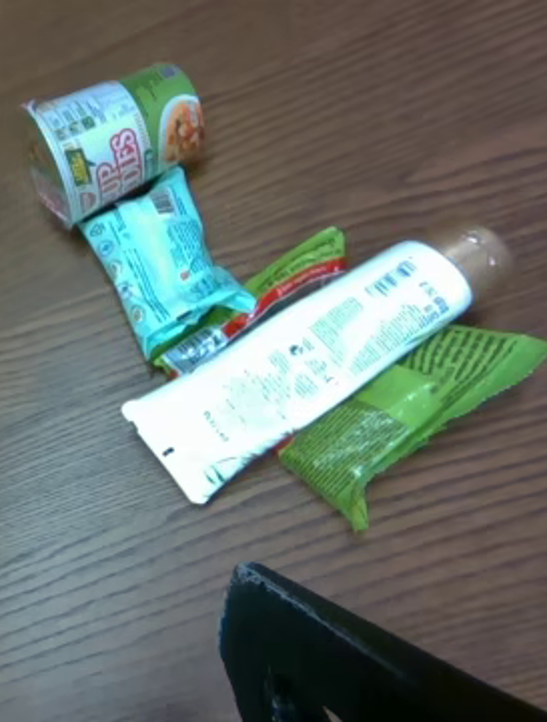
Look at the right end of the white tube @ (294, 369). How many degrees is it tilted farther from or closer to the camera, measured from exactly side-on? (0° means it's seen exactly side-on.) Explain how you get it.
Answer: Ends: right (457, 257); left (159, 461)
Axis, left to right (right, down, forward): [0.78, -0.62, 0.11]
Result: 7 degrees farther from the camera
